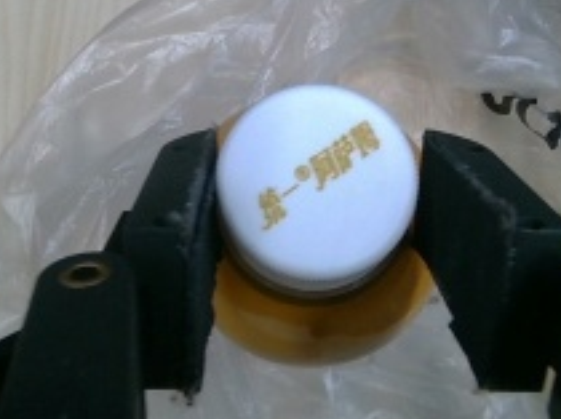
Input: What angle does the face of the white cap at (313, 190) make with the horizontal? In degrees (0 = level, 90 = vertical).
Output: 3°
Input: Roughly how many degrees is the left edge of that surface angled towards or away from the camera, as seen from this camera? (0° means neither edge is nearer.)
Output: 4° towards
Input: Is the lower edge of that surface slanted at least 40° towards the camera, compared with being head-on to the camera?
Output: no
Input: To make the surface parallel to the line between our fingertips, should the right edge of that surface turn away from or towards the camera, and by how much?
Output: 0°
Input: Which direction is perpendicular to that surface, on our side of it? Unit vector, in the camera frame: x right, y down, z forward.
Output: [0.01, -0.23, -0.97]
